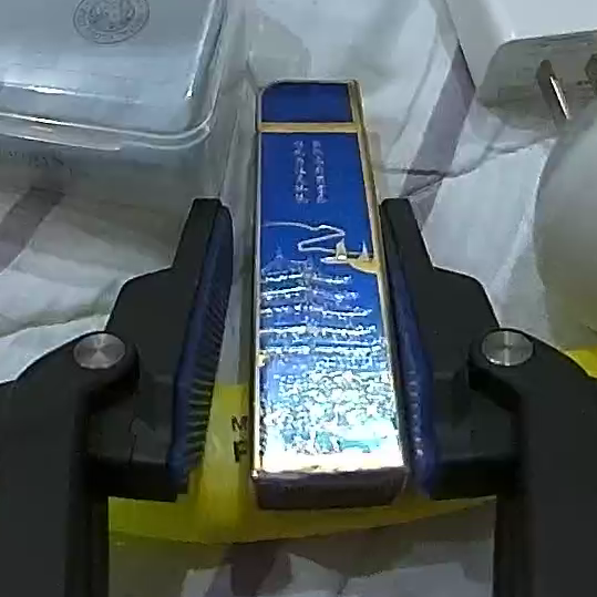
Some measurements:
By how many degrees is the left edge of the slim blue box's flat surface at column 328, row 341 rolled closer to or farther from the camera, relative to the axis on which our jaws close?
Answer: Farther from the camera by 4°
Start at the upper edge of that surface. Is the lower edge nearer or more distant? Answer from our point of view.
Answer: Nearer
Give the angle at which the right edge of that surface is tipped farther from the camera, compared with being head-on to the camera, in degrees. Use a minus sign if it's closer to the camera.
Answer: -1
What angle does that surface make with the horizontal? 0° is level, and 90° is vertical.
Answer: 12°
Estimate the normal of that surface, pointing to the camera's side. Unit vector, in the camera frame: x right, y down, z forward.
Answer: [-0.06, -0.48, -0.87]
